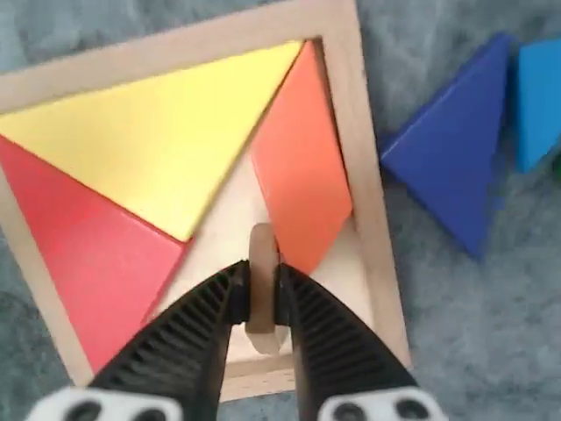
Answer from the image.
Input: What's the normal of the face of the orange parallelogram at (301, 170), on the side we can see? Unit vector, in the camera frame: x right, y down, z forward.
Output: [-0.02, 0.31, -0.95]
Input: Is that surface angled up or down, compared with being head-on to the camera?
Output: Down.
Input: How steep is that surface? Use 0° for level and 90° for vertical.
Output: 2°.
